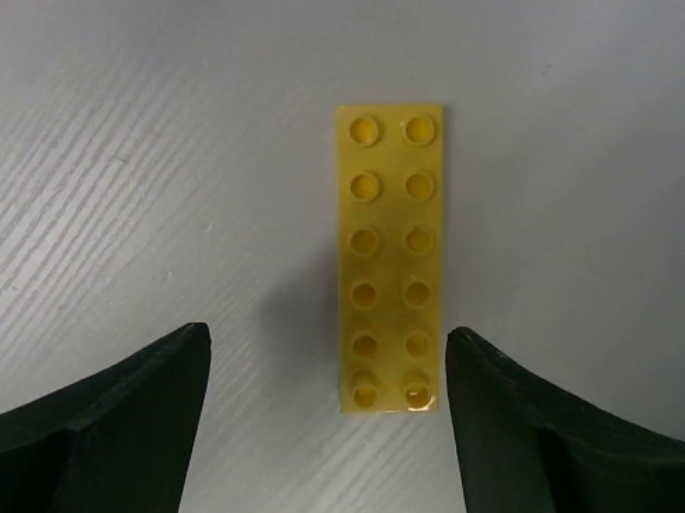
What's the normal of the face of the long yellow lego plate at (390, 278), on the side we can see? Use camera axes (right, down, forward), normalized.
[-0.01, 0.15, -0.99]

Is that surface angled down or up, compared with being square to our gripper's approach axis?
Up

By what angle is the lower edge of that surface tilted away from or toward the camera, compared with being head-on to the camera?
11° away

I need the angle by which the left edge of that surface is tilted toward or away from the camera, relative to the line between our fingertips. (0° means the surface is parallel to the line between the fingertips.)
0°

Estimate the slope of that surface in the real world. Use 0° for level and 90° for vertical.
2°

